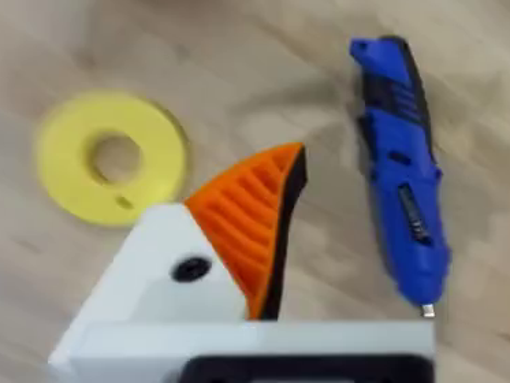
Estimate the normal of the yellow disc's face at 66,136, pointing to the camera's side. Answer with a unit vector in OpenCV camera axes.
x=-0.06, y=0.22, z=-0.97
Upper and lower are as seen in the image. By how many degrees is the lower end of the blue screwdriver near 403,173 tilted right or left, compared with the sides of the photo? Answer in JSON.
{"direction": "right", "degrees": 8}
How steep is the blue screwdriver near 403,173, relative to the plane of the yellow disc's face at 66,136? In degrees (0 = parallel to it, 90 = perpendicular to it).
5°
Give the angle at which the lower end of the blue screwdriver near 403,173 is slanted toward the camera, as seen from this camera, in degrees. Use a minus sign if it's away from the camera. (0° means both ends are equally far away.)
-9
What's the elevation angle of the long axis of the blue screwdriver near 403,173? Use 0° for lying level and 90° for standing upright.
4°
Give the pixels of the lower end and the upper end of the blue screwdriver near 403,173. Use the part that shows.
424,318 and 383,35
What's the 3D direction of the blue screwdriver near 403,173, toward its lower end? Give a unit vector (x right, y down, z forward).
x=0.17, y=0.98, z=0.13
